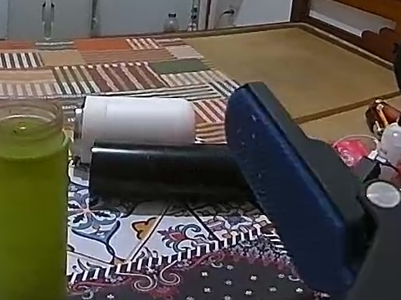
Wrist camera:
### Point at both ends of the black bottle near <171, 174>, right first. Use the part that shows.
<254, 172> and <88, 172>

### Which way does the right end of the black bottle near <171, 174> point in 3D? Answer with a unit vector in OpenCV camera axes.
[0.98, 0.02, 0.18]

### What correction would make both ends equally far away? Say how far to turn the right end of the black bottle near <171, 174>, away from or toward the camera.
Turn it 7 degrees toward the camera

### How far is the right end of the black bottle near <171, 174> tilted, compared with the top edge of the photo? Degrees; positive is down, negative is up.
0

